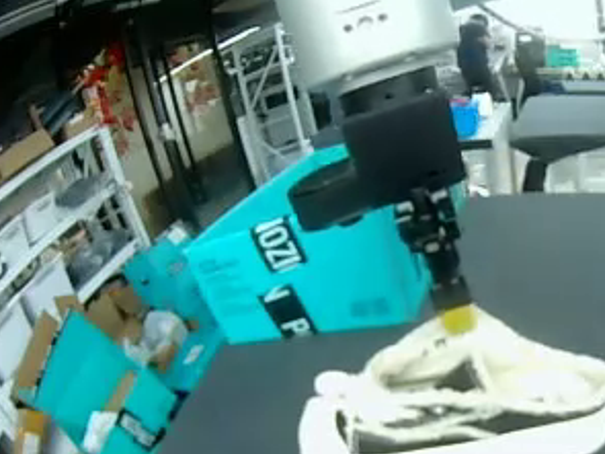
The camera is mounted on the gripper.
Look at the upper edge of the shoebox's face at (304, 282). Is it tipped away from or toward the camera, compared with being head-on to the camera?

Toward

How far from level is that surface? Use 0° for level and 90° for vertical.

90°

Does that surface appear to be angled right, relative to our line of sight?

No

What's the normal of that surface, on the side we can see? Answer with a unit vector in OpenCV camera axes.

[-0.41, 0.42, -0.81]

